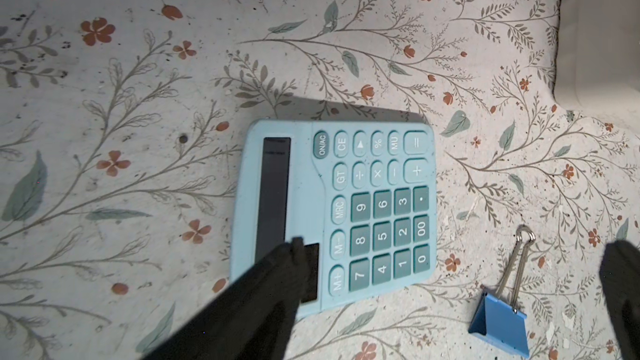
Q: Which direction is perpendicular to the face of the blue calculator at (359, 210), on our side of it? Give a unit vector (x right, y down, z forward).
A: x=0.18, y=0.07, z=-0.98
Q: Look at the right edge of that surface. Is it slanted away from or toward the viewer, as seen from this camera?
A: away
